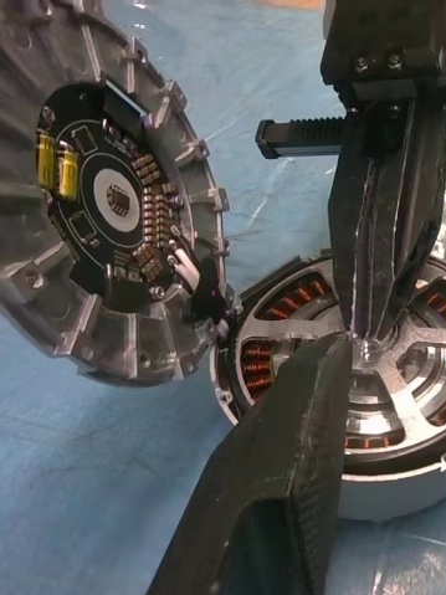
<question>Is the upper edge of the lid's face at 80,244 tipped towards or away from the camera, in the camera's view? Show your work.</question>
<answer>Normal (right, down, forward): (0.88, -0.19, -0.44)
Result: Away from the camera.</answer>
